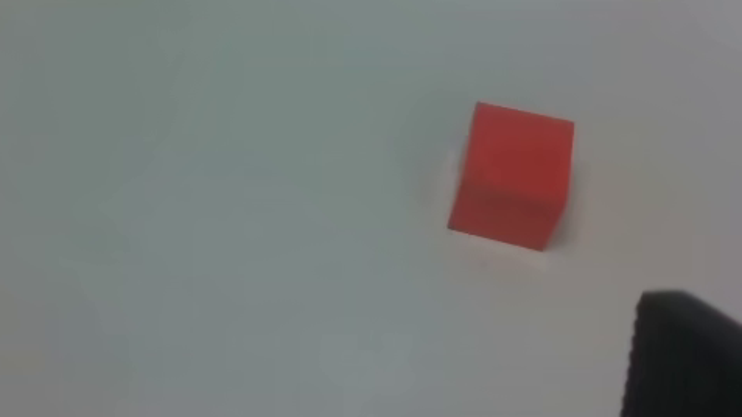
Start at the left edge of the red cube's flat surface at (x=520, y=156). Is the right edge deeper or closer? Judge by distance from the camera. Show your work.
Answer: Normal (right, down, forward): x=0.12, y=-0.51, z=-0.85
Result: Deeper.
